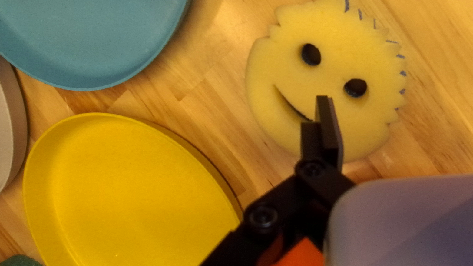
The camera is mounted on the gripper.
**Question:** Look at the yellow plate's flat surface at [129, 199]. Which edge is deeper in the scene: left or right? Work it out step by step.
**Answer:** Normal (right, down, forward): x=-0.42, y=0.33, z=-0.85
Result: the left edge

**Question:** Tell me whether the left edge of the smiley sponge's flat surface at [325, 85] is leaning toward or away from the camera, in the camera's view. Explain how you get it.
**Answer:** Normal (right, down, forward): x=-0.45, y=0.38, z=-0.81
Result: away from the camera

